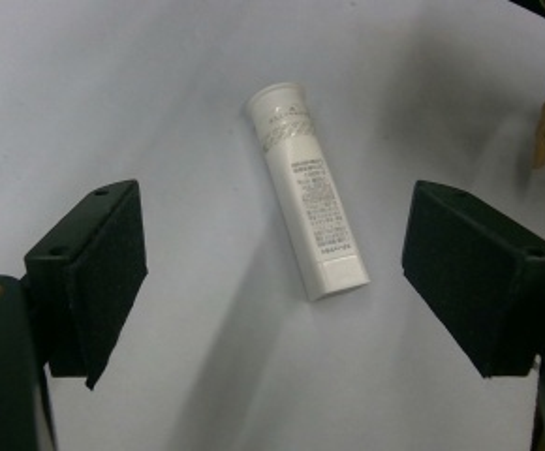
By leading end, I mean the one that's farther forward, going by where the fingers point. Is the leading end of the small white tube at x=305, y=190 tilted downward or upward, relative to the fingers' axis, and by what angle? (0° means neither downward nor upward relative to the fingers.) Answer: 55 degrees up.
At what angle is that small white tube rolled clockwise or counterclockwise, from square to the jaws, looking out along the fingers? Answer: 18 degrees CCW.
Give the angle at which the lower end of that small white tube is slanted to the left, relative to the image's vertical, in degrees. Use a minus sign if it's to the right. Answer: -18
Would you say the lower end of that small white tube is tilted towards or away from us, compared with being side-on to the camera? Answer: Towards.
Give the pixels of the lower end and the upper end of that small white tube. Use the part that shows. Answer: x=338, y=293 and x=271, y=85
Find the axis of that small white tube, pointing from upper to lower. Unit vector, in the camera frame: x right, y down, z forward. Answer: x=0.27, y=0.93, z=-0.26
